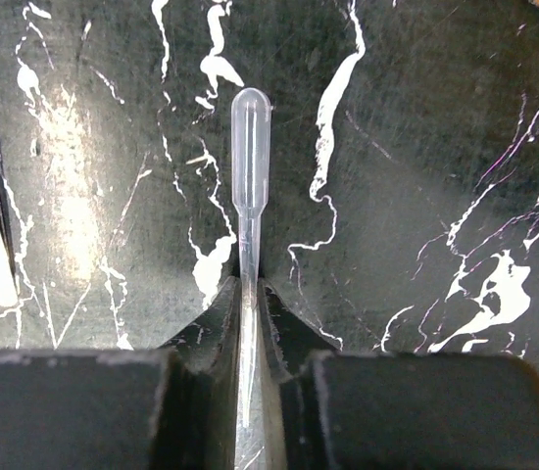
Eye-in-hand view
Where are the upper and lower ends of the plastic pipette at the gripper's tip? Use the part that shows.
[250, 88] and [247, 426]
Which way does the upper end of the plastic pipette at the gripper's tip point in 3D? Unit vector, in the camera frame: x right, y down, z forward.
x=0.03, y=-0.91, z=-0.41
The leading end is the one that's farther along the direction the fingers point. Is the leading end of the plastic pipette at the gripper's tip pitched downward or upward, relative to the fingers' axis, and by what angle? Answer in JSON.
{"direction": "up", "degrees": 65}
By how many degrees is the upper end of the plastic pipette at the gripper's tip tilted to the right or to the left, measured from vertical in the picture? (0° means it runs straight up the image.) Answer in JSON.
{"direction": "right", "degrees": 1}
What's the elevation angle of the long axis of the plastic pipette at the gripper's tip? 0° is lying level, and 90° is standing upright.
3 degrees
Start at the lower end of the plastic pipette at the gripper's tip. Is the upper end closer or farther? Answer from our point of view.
Closer
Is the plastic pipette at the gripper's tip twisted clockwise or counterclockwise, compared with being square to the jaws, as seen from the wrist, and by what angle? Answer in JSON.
{"direction": "CW", "degrees": 2}
